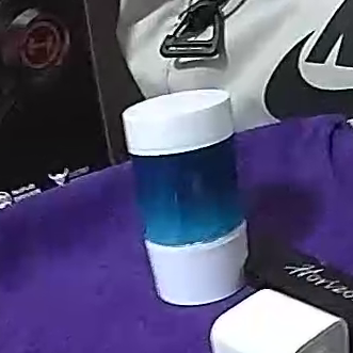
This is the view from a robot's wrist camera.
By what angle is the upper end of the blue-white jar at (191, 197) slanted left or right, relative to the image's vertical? left by 8°
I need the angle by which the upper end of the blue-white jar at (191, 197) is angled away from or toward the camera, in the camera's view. toward by 21°
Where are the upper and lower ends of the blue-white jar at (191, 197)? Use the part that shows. (176, 92) and (208, 303)
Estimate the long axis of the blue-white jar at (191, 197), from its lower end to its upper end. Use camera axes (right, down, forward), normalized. [-0.17, -0.93, -0.31]
